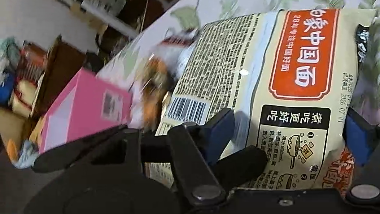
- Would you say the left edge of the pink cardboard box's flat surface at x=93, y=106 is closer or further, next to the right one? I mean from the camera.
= Closer
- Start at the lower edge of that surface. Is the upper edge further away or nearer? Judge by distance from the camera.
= Further away
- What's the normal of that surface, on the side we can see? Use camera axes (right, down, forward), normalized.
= (0.65, -0.33, -0.69)
